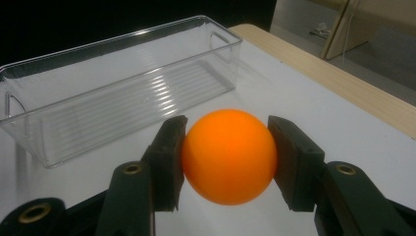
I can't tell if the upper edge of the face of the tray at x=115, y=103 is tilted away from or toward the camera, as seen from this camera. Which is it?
toward
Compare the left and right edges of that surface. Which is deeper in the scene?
right
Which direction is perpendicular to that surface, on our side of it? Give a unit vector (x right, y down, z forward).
x=0.52, y=0.69, z=-0.50
